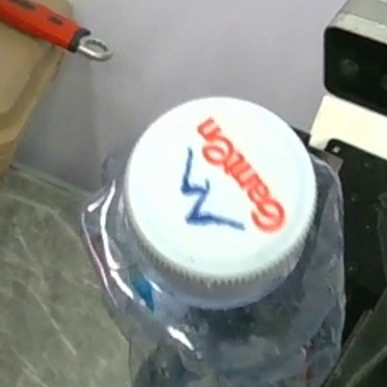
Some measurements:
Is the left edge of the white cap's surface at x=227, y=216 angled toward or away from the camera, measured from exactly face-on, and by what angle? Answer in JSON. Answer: {"direction": "toward", "degrees": 3}
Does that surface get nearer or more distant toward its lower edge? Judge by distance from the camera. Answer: Nearer.
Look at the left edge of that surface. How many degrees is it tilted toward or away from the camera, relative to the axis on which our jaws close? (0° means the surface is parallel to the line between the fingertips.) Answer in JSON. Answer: {"direction": "toward", "degrees": 1}
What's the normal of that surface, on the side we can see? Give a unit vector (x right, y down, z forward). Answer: [0.01, -0.19, -0.98]
